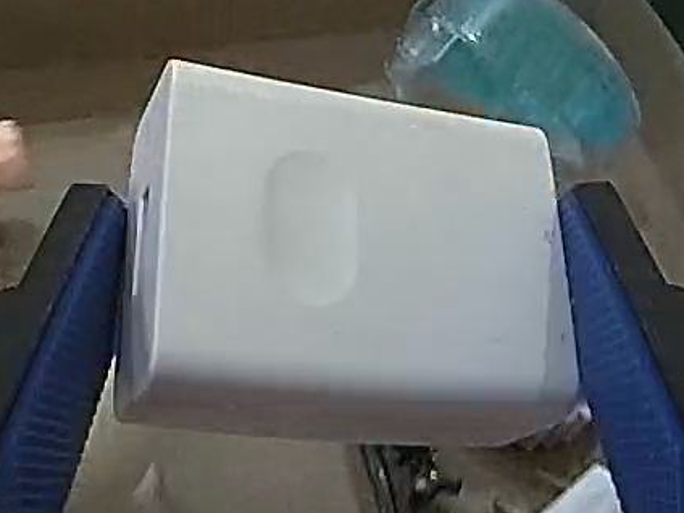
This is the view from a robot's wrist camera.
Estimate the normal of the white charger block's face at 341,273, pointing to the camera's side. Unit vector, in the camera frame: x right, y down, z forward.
x=0.30, y=-0.33, z=-0.90
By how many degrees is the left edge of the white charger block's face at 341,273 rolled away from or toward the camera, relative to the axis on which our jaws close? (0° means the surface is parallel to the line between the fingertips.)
Toward by 16 deg
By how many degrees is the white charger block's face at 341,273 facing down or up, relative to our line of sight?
Up by 19 deg
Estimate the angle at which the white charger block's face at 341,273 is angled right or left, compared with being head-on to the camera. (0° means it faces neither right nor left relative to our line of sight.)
Right by 18 deg
